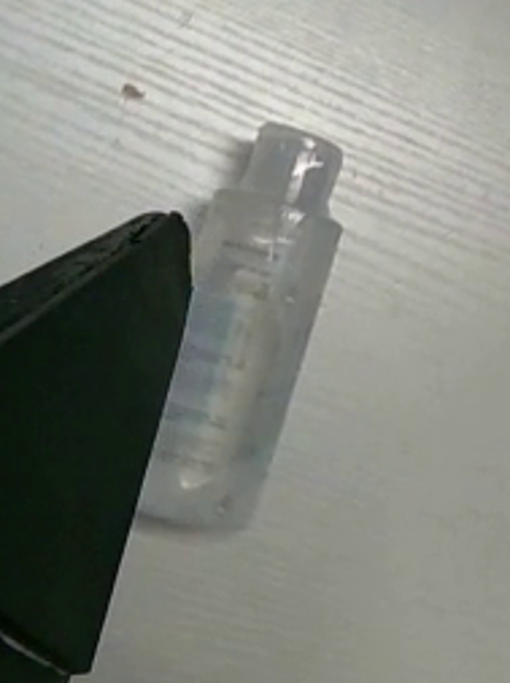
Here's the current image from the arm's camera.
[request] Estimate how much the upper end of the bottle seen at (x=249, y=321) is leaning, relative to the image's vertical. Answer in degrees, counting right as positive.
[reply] 14
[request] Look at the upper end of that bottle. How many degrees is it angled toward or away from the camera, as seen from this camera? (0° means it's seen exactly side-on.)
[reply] 2° away from the camera
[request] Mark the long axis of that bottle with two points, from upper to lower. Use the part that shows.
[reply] (x=298, y=129) and (x=197, y=528)
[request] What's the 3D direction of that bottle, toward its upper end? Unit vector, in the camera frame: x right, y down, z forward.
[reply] [0.22, -0.97, 0.02]
